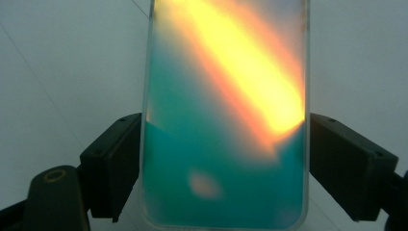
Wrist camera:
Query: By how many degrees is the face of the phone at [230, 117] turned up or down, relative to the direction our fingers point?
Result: 22° up
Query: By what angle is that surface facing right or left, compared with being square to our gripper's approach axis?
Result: 2° left
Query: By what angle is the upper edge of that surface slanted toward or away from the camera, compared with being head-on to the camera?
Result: 4° away
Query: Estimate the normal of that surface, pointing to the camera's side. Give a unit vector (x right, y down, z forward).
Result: [-0.02, -0.08, -1.00]
